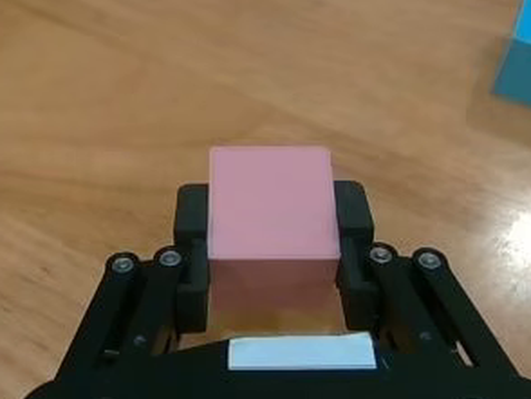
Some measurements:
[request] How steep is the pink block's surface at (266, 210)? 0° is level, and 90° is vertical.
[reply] 8 degrees
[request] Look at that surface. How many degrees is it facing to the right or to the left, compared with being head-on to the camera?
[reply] 1 degree to the right
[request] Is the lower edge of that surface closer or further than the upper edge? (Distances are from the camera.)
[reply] closer
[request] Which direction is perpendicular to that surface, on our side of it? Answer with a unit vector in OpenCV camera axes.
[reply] x=0.01, y=-0.60, z=-0.80
